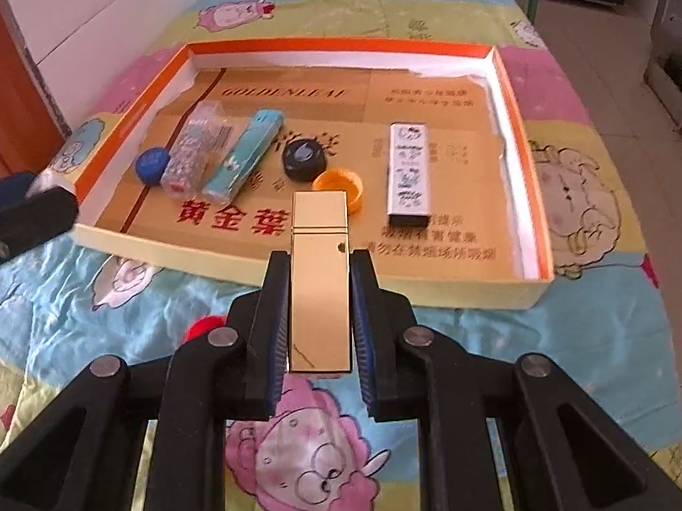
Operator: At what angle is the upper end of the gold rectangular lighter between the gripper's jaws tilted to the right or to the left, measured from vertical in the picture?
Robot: left by 1 degree
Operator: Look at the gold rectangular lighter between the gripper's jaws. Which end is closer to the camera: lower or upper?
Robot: lower
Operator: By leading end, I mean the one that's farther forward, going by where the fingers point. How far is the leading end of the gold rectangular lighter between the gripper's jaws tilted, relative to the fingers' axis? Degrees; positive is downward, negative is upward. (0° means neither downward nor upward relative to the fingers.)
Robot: -40
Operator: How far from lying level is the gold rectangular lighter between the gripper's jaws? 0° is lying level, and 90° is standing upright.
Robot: 10 degrees
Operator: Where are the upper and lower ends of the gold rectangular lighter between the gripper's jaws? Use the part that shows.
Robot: (317, 191) and (321, 374)
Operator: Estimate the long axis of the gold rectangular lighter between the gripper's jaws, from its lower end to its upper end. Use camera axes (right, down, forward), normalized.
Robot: x=-0.04, y=-0.93, z=0.36
